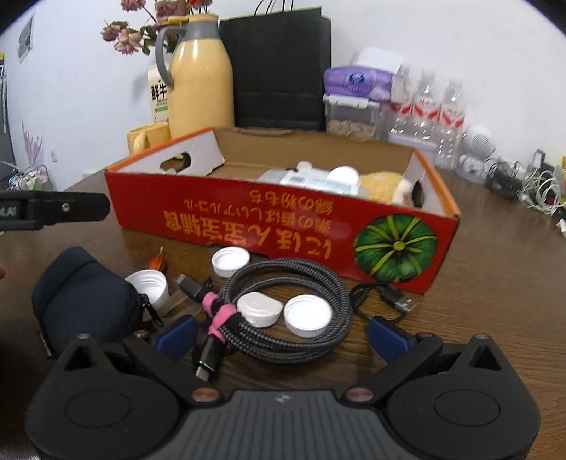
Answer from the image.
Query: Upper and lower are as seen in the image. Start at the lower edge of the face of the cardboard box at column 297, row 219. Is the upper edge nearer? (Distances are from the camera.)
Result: Yes.
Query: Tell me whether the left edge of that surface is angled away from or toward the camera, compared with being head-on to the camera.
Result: Away.
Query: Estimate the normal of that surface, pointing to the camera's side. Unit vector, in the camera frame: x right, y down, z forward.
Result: (-0.32, 0.52, -0.79)
